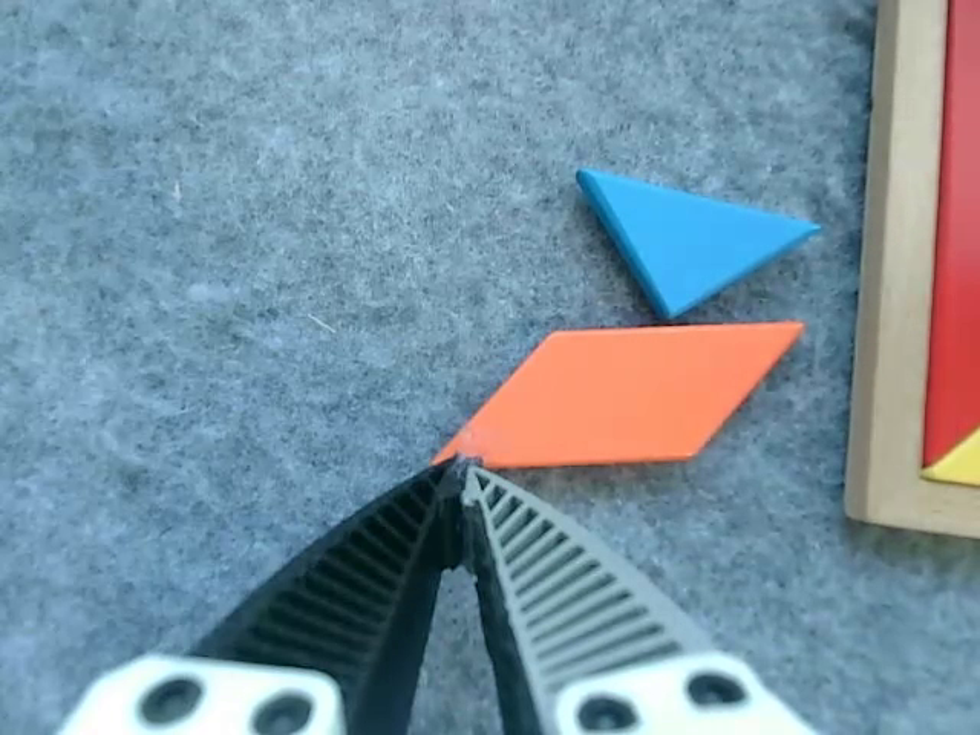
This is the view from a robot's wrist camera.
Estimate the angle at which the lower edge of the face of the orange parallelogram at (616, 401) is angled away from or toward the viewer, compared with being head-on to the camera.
toward by 3 deg

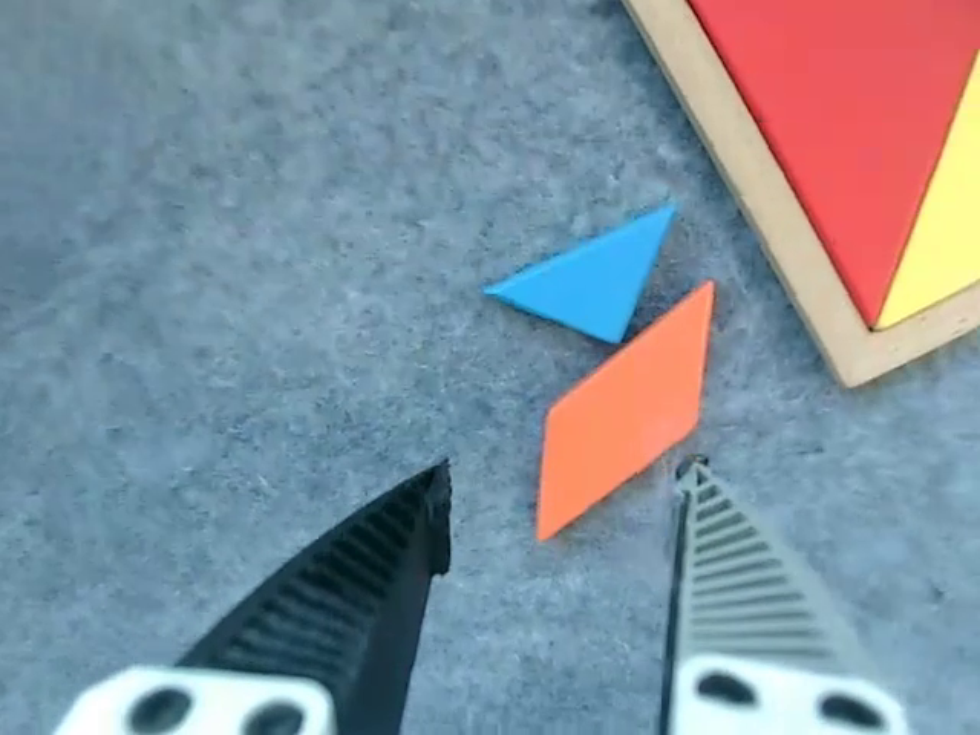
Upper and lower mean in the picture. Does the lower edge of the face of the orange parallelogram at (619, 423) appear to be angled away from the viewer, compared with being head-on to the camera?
yes

